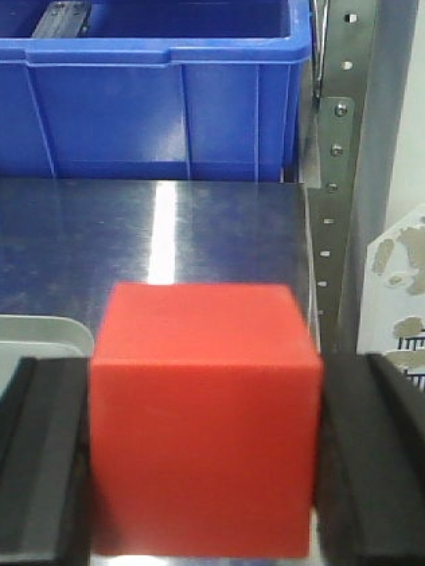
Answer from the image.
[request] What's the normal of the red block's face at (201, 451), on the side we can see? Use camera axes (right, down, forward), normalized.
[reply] (0.10, 0.49, -0.87)
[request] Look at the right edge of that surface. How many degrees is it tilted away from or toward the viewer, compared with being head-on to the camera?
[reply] 6° away
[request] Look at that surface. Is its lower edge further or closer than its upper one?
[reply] further
